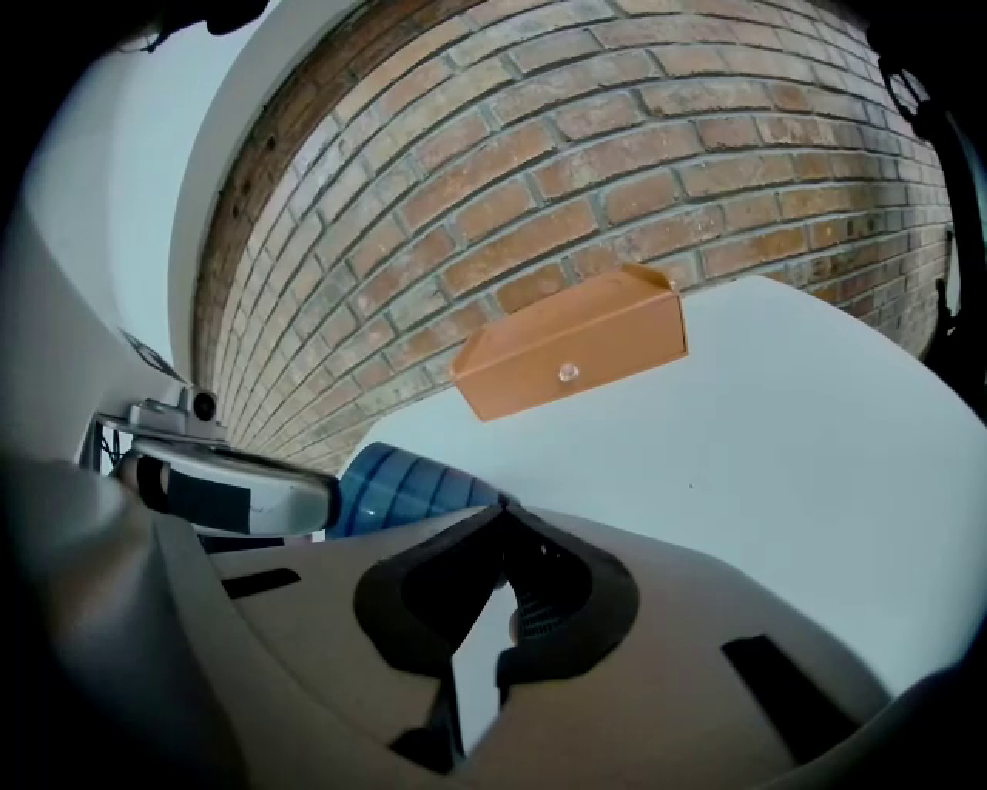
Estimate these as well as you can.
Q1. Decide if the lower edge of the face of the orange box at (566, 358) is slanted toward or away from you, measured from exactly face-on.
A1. away from me

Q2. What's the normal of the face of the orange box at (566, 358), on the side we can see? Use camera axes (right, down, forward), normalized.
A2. [-0.20, 0.56, -0.81]

